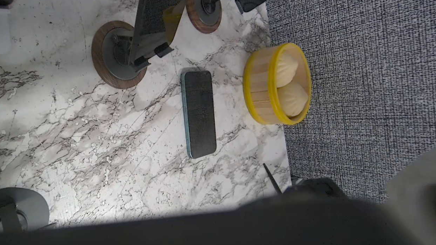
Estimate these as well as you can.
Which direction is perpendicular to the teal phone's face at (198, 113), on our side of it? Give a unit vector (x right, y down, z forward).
[0.79, 0.02, -0.61]
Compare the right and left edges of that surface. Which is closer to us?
Left
